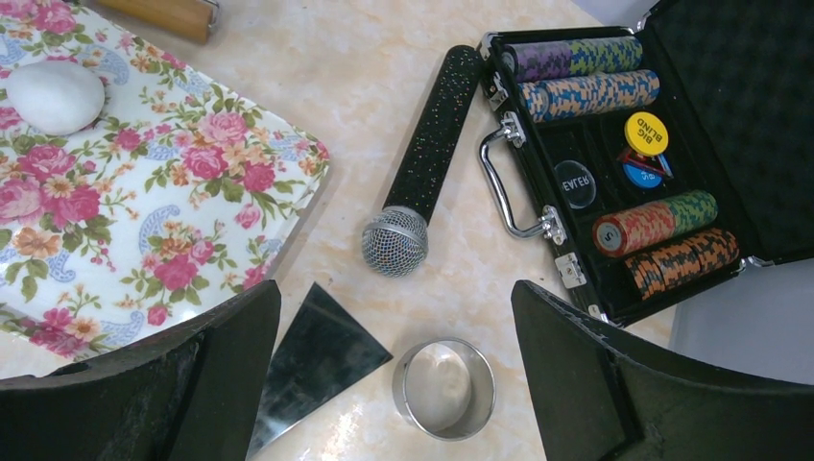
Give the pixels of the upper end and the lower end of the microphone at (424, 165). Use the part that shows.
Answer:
(469, 46) and (383, 274)
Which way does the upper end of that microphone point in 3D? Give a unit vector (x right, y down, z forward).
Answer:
(0.31, -0.83, 0.47)
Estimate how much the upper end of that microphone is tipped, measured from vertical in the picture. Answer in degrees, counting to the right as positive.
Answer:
21
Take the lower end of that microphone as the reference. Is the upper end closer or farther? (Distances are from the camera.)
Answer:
farther
